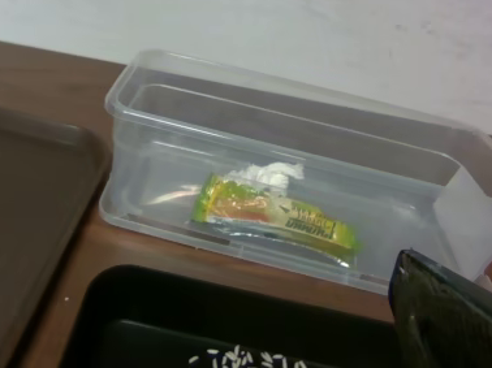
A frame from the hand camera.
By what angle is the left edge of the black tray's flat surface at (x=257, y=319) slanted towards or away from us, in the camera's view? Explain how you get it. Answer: Normal (right, down, forward): [0.05, 0.48, -0.87]
Result: 4 deg towards
